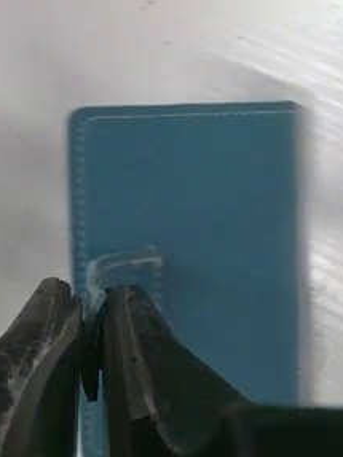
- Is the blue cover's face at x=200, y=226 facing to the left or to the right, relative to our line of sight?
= to the right
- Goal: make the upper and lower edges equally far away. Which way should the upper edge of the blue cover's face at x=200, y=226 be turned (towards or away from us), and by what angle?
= turn it away from us by 2 degrees
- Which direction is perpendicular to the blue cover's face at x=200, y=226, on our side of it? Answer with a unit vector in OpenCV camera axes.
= [0.59, 0.03, -0.80]
